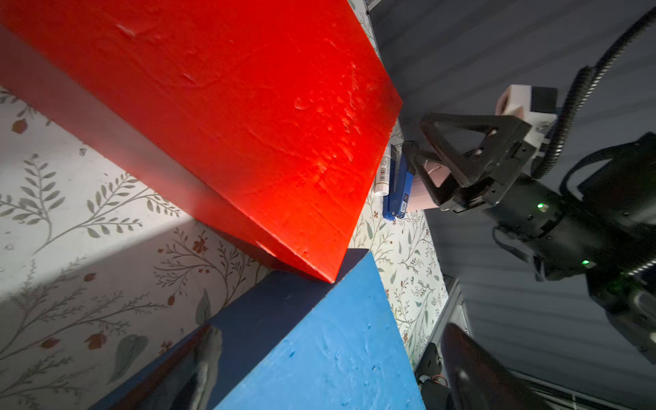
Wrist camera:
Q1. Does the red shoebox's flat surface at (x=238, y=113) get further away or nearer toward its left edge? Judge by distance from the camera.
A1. Nearer.

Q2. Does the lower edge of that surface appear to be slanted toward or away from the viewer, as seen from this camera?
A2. Toward.

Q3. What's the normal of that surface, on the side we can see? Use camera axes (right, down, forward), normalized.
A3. [0.67, -0.11, -0.73]

